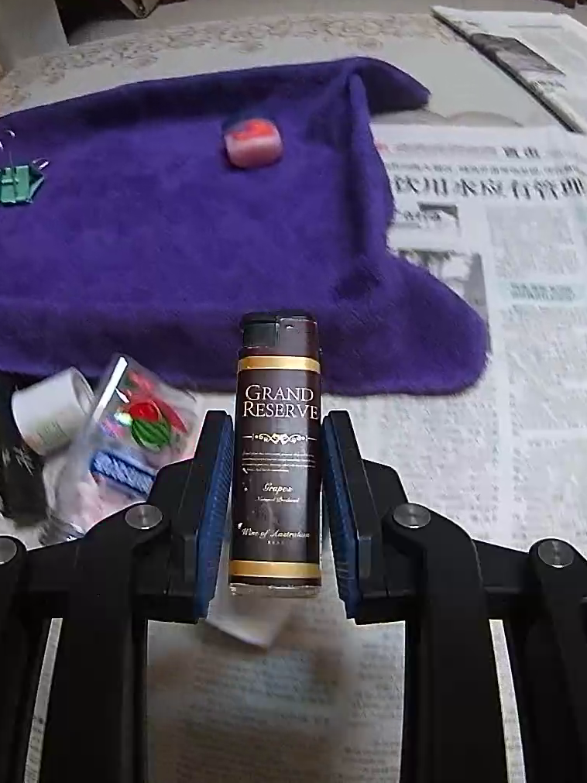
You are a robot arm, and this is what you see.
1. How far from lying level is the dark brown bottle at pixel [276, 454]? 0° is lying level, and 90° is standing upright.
8°
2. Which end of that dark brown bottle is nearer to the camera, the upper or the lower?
lower
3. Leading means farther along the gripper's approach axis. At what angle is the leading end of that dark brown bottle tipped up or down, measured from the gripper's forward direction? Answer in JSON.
{"direction": "up", "degrees": 48}
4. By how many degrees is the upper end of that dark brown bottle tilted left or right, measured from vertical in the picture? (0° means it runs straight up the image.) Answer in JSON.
{"direction": "right", "degrees": 2}
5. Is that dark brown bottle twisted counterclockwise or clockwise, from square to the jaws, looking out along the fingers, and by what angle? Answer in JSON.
{"direction": "clockwise", "degrees": 2}
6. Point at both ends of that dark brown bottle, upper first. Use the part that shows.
[280, 311] and [271, 595]
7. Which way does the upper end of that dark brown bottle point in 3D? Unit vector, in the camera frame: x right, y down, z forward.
x=0.02, y=-0.96, z=0.29
